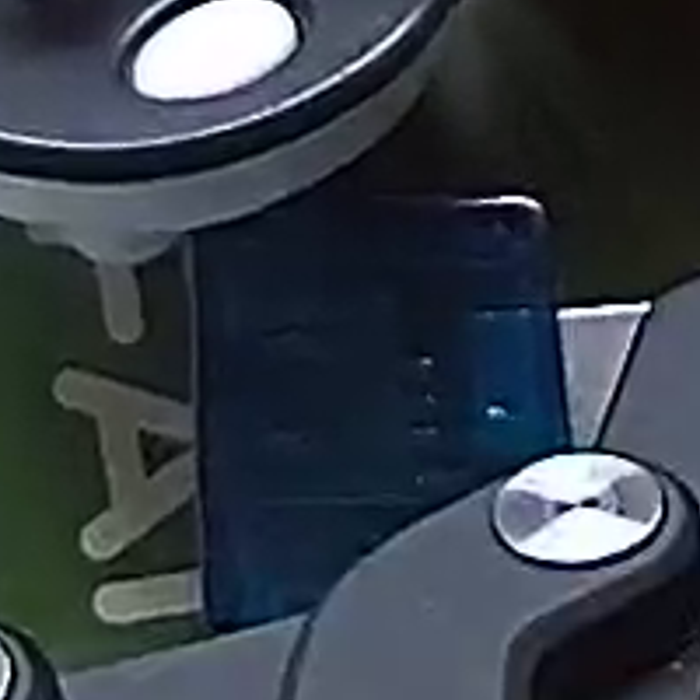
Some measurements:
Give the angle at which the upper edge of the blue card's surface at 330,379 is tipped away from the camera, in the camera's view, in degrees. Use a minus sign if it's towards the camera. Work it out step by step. Normal (right, down, forward): (0.00, -0.24, -0.97)
Result: 13
